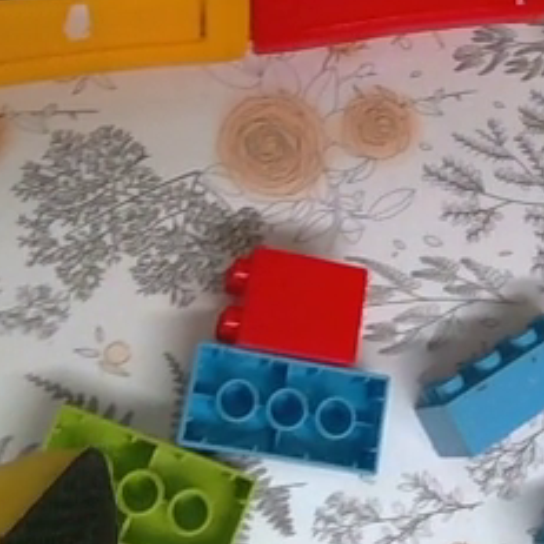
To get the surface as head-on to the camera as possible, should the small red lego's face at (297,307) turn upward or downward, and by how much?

turn it 8 degrees downward

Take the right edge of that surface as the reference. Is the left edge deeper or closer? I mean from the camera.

closer

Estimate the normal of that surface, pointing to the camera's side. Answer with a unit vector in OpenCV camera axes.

[0.17, -0.17, -0.97]

